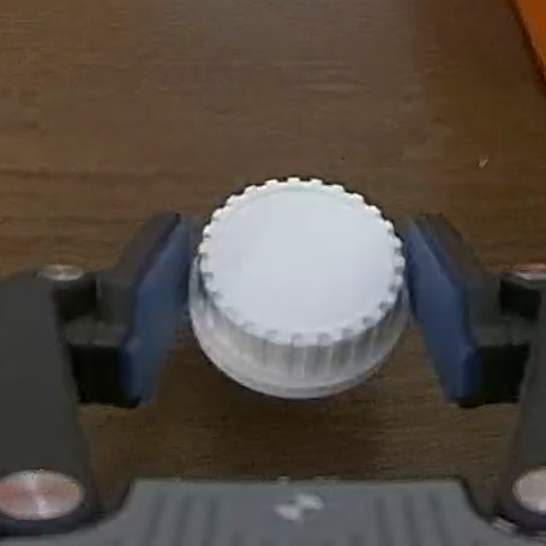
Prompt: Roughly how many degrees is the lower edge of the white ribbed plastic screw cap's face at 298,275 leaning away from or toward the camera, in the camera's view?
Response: toward by 31 degrees

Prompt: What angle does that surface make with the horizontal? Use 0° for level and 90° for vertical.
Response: 14 degrees

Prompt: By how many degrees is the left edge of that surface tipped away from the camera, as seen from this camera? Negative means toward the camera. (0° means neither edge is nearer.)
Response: 2

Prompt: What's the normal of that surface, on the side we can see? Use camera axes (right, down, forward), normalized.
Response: x=-0.05, y=-0.52, z=-0.85

